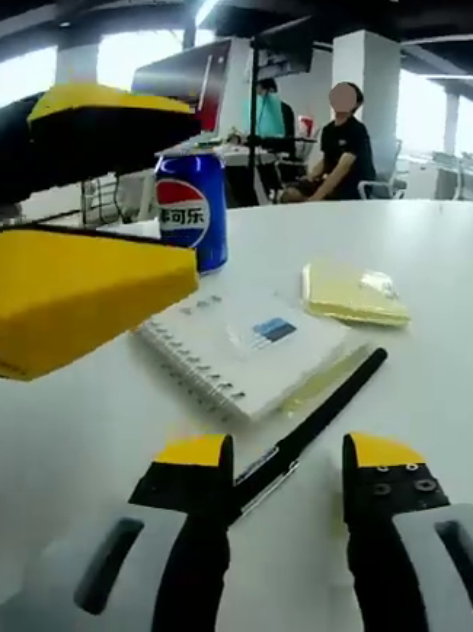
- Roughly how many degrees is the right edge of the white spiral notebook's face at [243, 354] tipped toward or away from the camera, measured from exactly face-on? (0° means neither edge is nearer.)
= toward by 3°
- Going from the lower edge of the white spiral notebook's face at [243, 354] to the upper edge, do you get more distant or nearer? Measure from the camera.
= more distant
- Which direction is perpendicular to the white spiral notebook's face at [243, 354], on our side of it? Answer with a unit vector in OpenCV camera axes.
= (-0.04, -0.83, -0.56)
